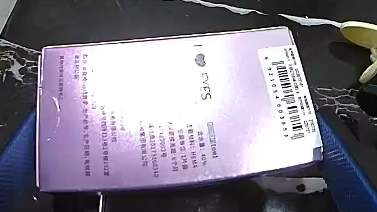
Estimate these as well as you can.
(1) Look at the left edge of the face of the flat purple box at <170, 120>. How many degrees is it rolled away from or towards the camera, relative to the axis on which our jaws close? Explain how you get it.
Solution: Normal (right, down, forward): x=0.07, y=-0.27, z=-0.96
Line between the fingertips: x=1.00, y=0.00, z=0.06
Result: 1 degree towards
